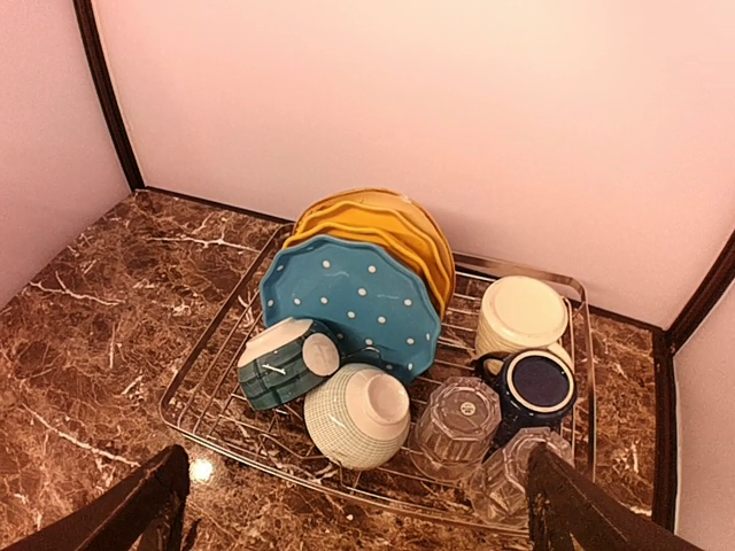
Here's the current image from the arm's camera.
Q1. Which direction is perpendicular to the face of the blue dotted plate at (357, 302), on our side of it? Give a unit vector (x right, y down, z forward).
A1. x=-0.28, y=0.49, z=-0.83

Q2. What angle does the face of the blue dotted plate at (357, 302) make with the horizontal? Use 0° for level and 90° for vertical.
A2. 77 degrees

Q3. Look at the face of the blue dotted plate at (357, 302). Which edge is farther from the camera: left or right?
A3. Left

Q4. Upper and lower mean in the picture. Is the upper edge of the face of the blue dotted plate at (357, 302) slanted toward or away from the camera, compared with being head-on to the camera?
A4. Toward

